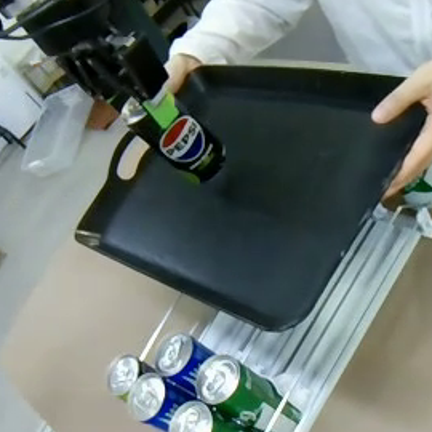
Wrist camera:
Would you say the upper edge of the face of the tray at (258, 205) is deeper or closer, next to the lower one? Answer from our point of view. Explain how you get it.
Normal (right, down, forward): [-0.60, -0.48, -0.64]
Result: Deeper

